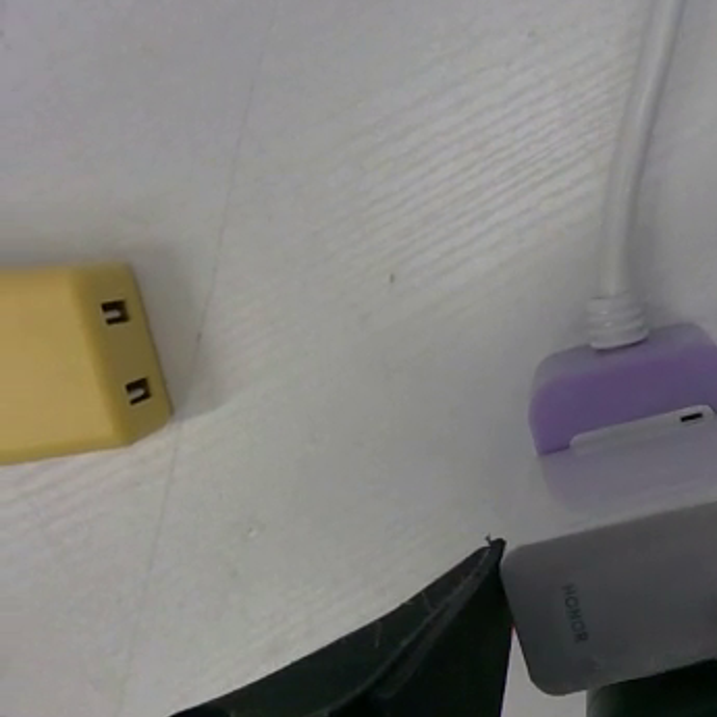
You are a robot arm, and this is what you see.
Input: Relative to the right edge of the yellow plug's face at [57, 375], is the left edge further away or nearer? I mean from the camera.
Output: further away
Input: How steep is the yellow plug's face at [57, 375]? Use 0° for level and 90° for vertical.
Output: 5 degrees
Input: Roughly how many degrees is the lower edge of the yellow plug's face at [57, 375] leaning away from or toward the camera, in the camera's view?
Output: 12 degrees away
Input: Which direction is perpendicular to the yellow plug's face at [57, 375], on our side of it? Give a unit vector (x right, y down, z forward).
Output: (-0.15, 0.16, -0.97)
